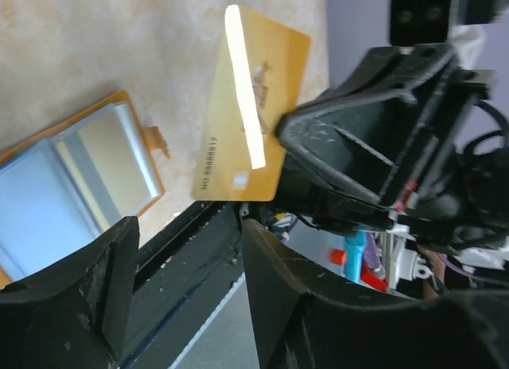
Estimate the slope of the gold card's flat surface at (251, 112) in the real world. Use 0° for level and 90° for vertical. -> 19°
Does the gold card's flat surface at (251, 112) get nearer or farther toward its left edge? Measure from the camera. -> nearer
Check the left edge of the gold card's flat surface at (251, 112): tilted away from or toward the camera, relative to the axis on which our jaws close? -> toward the camera
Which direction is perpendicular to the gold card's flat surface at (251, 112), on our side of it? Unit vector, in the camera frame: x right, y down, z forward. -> [0.65, 0.29, -0.70]
